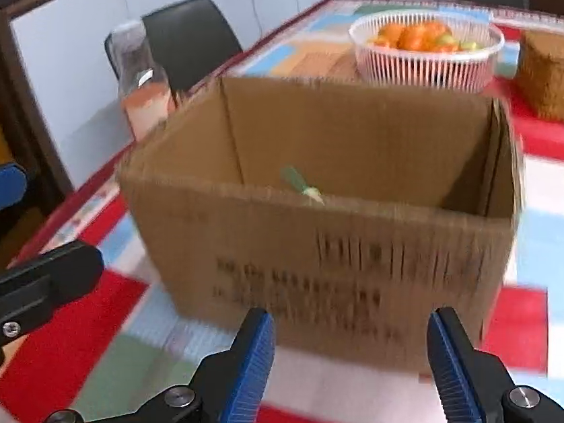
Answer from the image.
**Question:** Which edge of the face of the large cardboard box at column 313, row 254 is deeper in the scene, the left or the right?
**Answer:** Left

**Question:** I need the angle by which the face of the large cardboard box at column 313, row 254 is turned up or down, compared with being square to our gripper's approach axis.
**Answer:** 26 degrees down

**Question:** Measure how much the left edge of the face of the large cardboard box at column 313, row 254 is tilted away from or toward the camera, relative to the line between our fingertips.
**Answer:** 16 degrees away

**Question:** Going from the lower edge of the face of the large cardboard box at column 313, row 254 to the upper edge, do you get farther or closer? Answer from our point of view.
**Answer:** Closer

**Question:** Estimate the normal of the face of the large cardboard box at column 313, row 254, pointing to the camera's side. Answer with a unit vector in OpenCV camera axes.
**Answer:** (-0.38, 0.64, -0.67)

